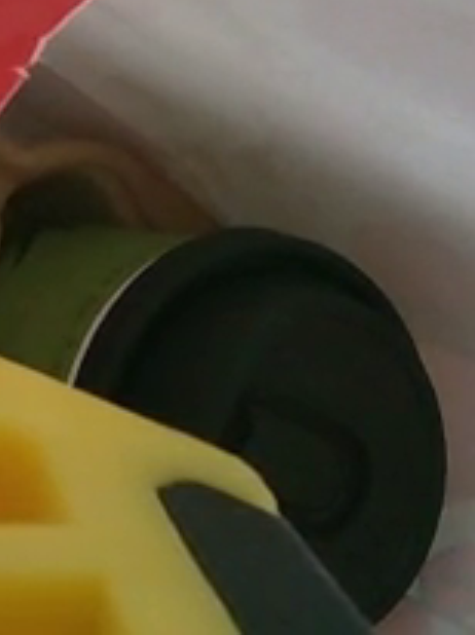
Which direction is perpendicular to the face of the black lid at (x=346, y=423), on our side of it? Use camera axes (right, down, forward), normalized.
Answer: [0.63, 0.25, -0.74]
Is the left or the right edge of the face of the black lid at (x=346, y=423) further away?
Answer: right
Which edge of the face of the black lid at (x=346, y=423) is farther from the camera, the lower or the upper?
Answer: lower
